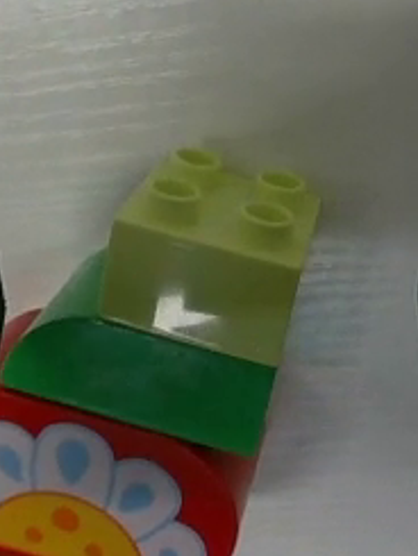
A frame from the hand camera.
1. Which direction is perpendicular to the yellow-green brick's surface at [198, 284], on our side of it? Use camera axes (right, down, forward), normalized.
[-0.20, 0.42, -0.89]
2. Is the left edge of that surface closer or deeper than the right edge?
Deeper
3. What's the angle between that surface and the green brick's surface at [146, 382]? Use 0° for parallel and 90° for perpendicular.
1 degree
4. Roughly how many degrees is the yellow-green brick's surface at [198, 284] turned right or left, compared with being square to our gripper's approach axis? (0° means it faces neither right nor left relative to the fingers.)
Left by 11 degrees
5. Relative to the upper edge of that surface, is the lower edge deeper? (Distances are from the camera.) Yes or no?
Yes
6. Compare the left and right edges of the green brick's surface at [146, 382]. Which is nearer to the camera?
The right edge
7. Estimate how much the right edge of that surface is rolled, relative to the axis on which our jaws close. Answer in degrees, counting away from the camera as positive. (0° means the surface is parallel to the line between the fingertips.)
-10
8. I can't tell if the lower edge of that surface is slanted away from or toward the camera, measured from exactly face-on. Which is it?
Away from the camera
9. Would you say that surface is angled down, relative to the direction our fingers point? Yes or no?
No
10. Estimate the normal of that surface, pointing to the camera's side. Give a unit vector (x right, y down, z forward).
[-0.22, 0.42, -0.88]
